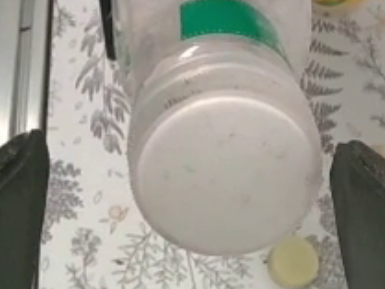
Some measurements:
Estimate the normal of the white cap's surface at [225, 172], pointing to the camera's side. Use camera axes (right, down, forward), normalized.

(0.03, 0.46, -0.89)

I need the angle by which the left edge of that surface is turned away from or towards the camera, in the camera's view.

5° towards.

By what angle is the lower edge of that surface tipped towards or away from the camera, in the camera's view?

29° away.

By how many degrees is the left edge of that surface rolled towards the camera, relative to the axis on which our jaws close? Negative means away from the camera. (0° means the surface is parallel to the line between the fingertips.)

2

